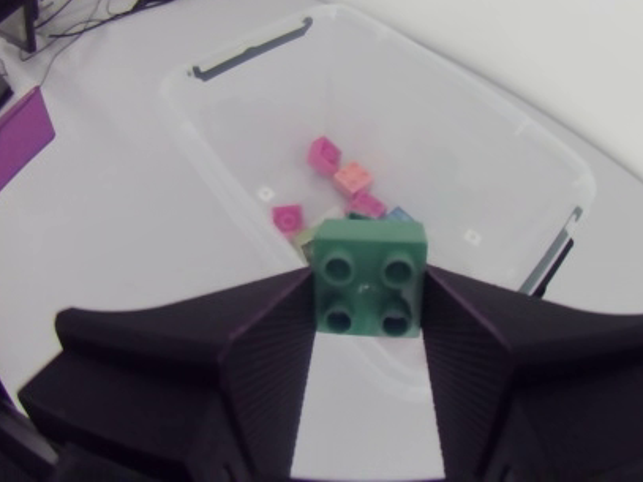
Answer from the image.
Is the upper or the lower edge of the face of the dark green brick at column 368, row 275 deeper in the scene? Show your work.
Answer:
Normal (right, down, forward): (-0.19, 0.26, -0.95)
Result: lower
